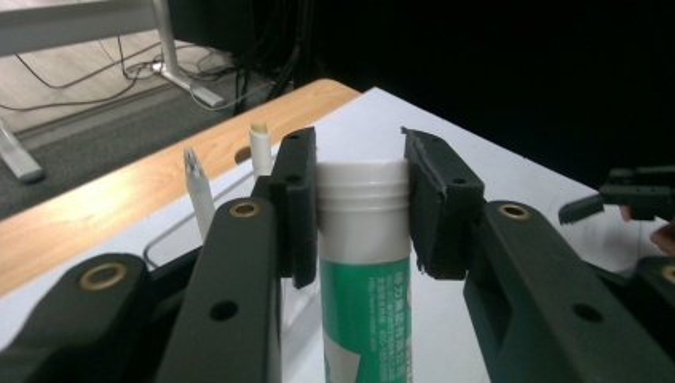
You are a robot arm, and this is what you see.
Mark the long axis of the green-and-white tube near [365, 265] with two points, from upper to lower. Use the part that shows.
[360, 160] and [371, 382]
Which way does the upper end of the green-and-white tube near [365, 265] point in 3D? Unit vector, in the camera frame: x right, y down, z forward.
[-0.05, -1.00, -0.06]
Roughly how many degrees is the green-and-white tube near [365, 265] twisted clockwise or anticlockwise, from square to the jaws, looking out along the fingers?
anticlockwise by 3°
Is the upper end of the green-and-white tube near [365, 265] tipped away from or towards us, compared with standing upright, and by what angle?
away by 34°
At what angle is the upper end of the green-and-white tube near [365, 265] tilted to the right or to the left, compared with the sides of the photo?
left by 3°
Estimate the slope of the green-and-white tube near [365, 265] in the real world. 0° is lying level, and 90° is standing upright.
52°
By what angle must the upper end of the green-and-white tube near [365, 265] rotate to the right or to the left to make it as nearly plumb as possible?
turn it right by 20°
